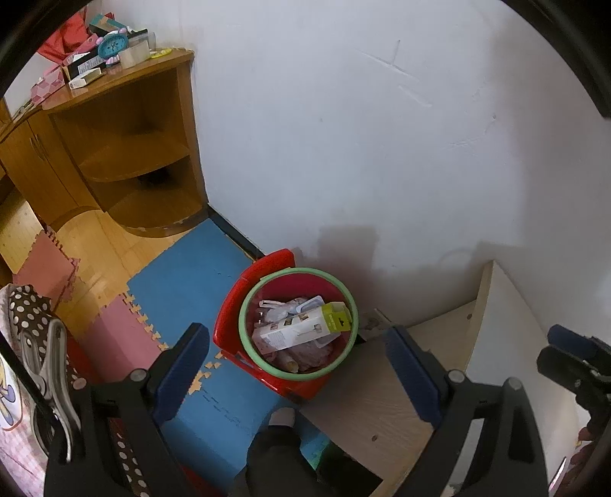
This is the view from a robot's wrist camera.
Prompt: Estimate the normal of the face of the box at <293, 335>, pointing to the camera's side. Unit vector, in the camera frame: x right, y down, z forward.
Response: x=-0.03, y=0.16, z=-0.99

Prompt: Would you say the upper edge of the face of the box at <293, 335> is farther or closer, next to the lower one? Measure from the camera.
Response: Closer

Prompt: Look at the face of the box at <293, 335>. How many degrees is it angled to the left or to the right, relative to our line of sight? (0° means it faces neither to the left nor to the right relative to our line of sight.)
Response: Left by 5°

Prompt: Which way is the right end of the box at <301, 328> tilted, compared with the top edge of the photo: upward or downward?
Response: Up

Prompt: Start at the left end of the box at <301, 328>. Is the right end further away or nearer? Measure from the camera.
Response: Nearer

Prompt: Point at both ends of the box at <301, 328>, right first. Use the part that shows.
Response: <348, 311> and <253, 343>

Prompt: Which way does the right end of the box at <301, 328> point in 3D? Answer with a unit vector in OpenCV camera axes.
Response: x=0.92, y=-0.37, z=-0.08

